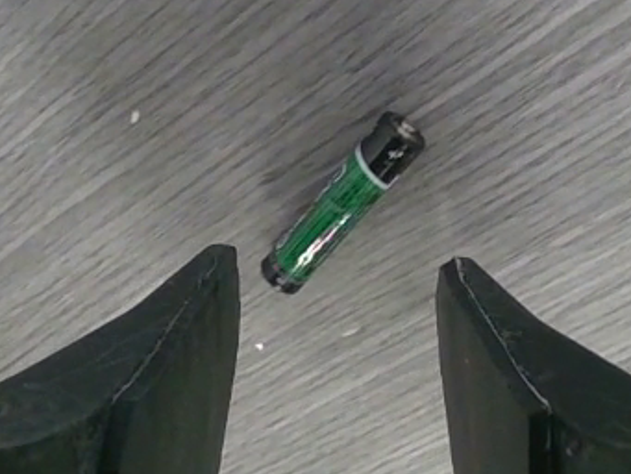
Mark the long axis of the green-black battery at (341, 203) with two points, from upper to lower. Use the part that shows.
(413, 125) and (270, 283)
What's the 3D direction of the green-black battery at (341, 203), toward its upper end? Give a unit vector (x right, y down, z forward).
x=0.60, y=-0.66, z=-0.45
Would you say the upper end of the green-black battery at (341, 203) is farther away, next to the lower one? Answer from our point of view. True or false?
false
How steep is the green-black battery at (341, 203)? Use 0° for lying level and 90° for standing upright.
2 degrees
